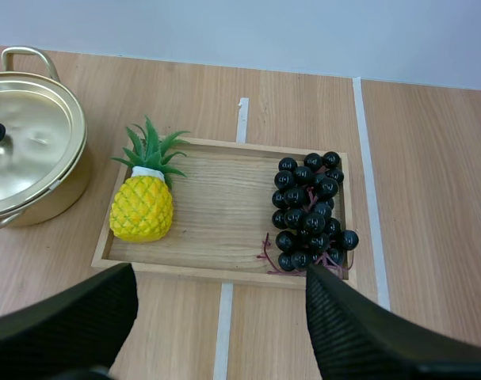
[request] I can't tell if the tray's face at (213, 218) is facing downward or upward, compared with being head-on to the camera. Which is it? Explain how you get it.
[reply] Normal (right, down, forward): x=0.02, y=-0.42, z=-0.91
Result: Up
